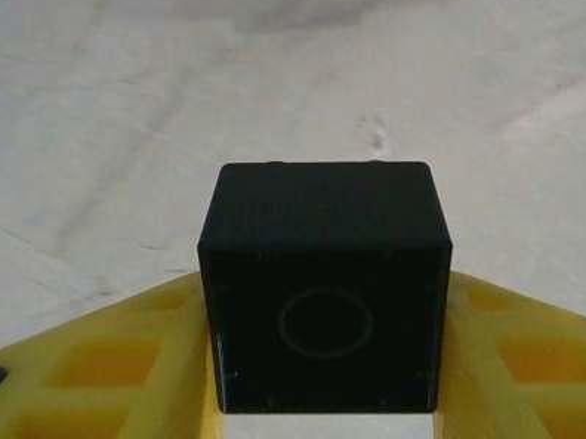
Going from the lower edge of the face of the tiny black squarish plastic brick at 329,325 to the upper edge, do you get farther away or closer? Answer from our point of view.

Closer

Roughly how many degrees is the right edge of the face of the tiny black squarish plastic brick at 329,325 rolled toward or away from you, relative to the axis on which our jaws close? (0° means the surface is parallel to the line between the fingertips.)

0 deg

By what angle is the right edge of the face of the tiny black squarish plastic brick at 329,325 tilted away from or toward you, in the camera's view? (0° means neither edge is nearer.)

0 deg

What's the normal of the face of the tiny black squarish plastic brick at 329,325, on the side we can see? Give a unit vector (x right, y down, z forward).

[-0.05, 0.53, -0.85]

